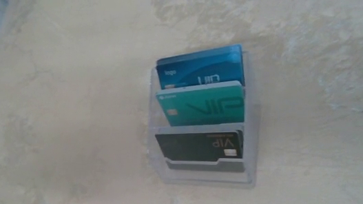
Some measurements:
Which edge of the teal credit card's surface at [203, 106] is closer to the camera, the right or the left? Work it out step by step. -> Normal (right, down, forward): x=-0.26, y=0.63, z=-0.74
Result: the right edge
